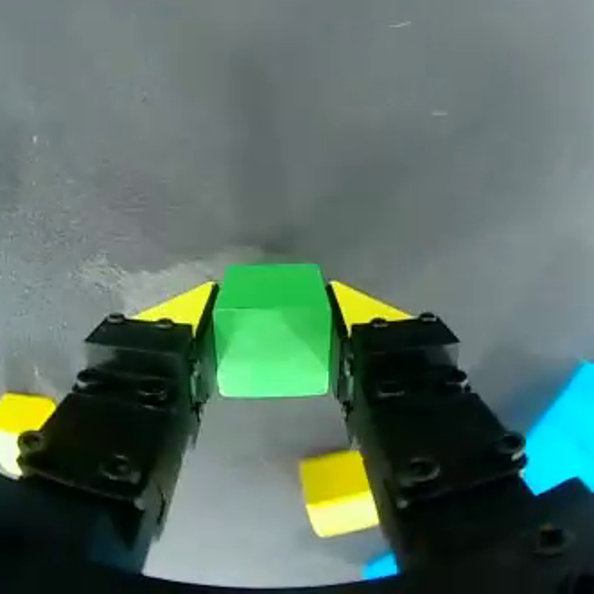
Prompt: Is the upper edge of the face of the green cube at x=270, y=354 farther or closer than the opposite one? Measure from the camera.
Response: Closer

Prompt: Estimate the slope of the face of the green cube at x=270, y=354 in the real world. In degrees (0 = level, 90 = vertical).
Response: 5 degrees

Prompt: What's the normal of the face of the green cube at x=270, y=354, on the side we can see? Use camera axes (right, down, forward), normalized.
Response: x=0.01, y=0.42, z=-0.91

